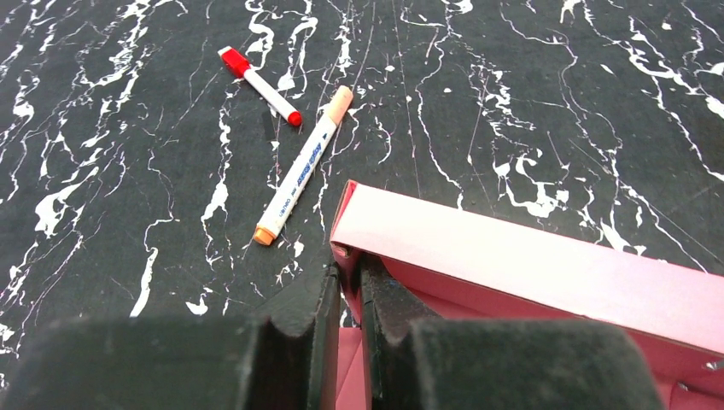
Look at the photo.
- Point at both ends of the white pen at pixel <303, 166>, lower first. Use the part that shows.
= <260, 243> and <348, 88>
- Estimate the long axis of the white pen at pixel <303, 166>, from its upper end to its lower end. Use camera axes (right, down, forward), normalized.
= x=-0.37, y=0.82, z=-0.44
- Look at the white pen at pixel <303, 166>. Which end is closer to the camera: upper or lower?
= lower
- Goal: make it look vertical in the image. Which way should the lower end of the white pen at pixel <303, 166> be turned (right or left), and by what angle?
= turn it right by 30°
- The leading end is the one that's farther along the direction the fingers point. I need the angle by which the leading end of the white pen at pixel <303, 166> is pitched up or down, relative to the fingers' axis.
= up by 12°
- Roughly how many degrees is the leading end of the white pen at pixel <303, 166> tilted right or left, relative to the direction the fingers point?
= right by 23°
